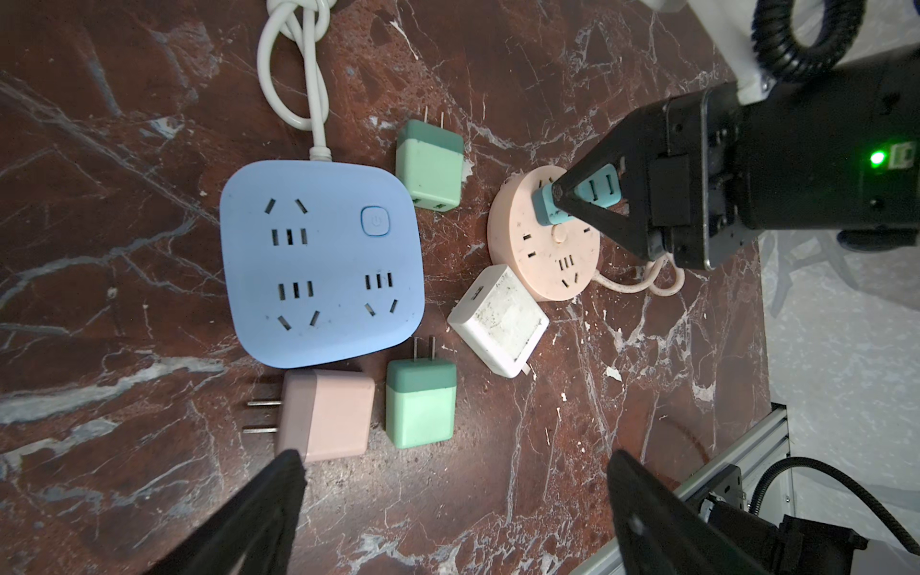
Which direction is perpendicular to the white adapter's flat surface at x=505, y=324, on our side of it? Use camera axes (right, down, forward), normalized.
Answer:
[0.50, -0.02, -0.87]
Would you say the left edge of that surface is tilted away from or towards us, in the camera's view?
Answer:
towards
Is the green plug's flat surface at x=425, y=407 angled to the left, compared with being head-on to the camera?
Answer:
no
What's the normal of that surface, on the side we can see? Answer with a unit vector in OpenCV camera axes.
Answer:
[0.48, -0.01, -0.87]
